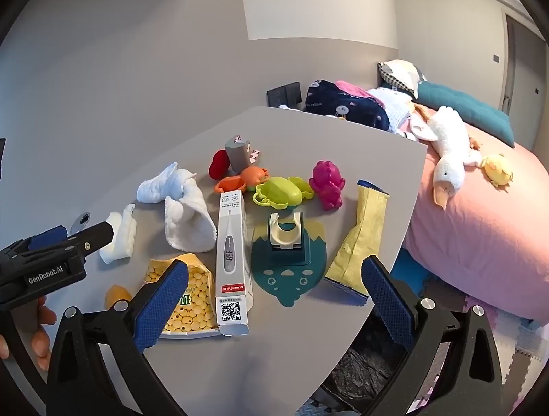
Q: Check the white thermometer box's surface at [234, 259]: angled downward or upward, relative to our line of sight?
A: up
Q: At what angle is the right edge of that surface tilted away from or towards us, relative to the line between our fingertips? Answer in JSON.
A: {"direction": "towards", "degrees": 5}
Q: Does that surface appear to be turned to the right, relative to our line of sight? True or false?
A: false
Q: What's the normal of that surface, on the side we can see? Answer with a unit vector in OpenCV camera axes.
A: (-0.09, -0.72, -0.69)
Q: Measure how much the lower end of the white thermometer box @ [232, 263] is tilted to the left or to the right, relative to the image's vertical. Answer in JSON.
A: {"direction": "none", "degrees": 0}
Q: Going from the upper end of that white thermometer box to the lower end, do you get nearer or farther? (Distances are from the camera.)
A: nearer
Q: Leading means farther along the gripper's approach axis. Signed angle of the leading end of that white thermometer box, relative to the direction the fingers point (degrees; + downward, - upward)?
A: -27
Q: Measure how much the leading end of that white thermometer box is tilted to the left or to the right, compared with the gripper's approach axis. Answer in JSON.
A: {"direction": "left", "degrees": 8}
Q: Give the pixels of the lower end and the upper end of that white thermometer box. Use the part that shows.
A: [234, 335] and [233, 189]
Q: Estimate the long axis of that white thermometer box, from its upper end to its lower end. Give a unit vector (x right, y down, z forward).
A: (0.12, 0.69, -0.72)
